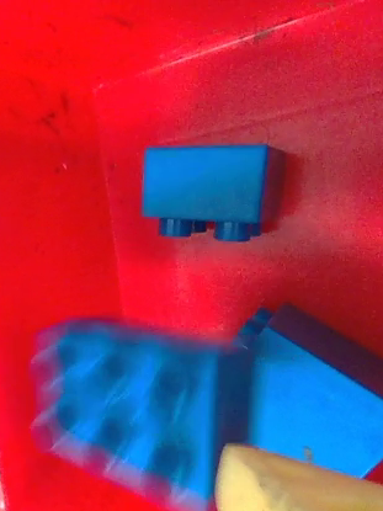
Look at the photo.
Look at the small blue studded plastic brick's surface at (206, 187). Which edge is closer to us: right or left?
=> Right.
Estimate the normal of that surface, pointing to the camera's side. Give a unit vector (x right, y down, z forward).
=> [-0.28, 0.15, -0.95]
